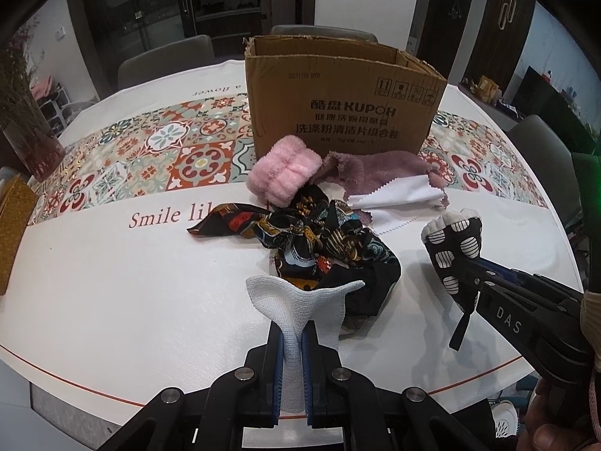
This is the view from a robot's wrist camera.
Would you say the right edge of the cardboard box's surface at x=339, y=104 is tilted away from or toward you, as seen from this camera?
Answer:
away from me
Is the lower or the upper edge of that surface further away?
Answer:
the lower edge
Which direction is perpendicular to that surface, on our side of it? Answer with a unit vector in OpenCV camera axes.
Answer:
x=0.09, y=0.83, z=-0.56
